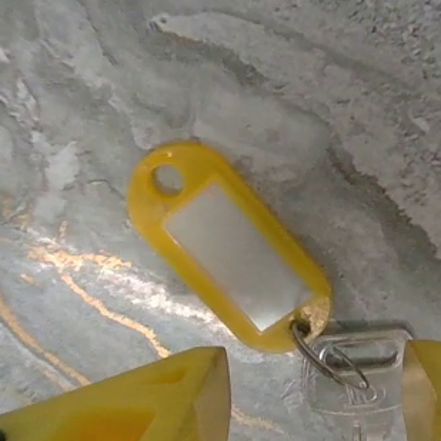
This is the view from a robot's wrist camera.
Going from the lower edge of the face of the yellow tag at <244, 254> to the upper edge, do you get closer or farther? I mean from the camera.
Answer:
closer
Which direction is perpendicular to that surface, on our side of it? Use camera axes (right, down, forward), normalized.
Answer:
[-0.13, 0.33, -0.93]
